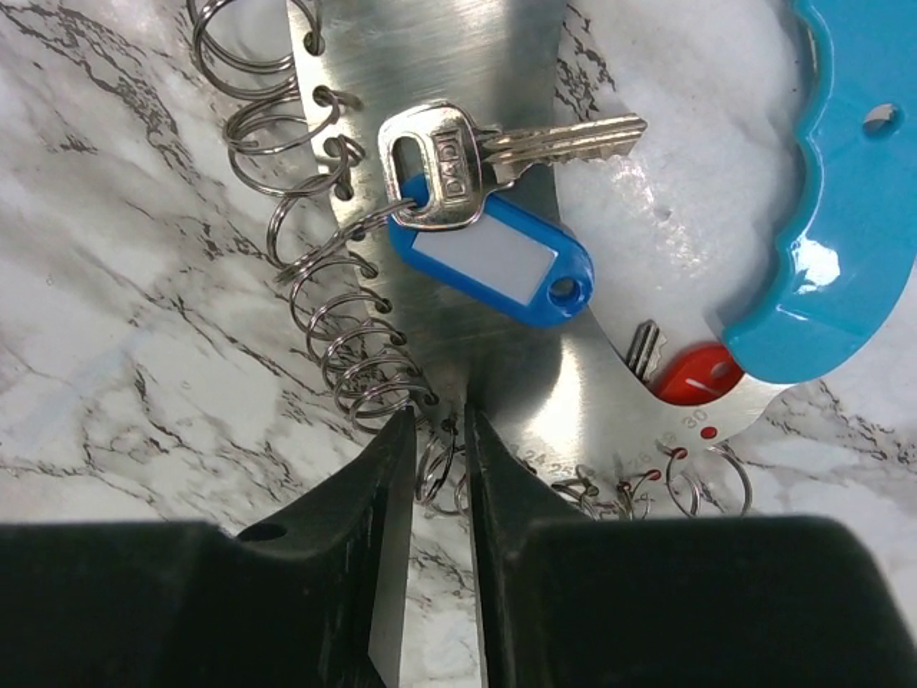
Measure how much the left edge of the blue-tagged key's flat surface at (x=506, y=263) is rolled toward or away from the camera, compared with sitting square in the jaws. 2 degrees away
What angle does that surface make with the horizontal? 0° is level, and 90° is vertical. 4 degrees
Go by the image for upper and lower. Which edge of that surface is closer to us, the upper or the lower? Upper
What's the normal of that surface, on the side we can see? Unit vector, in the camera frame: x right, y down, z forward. [-0.05, 0.43, -0.90]
